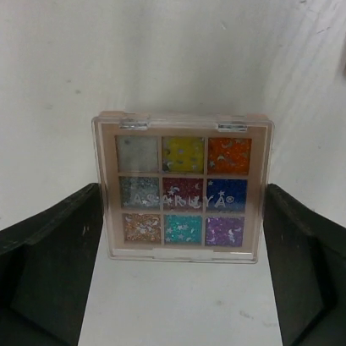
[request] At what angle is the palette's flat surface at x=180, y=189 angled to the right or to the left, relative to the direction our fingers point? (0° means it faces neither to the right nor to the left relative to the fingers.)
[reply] Left by 1°
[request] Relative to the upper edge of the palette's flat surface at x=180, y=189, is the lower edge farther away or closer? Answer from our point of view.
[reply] Farther away
